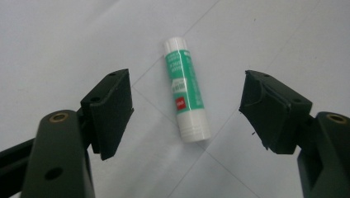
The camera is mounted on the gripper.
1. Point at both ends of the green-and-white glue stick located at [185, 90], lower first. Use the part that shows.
[197, 141] and [172, 37]
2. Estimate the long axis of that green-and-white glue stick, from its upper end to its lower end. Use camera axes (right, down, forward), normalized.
(0.21, 0.95, -0.22)
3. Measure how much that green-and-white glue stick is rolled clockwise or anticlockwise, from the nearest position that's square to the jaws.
14 degrees anticlockwise.
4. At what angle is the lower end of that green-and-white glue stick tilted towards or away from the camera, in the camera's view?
16 degrees towards.
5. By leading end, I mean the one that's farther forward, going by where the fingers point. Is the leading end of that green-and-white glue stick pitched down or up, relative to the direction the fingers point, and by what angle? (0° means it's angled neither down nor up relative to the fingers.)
60 degrees up.
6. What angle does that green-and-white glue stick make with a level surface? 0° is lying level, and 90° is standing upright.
2 degrees.
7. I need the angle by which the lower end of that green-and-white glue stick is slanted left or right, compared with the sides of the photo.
13 degrees right.
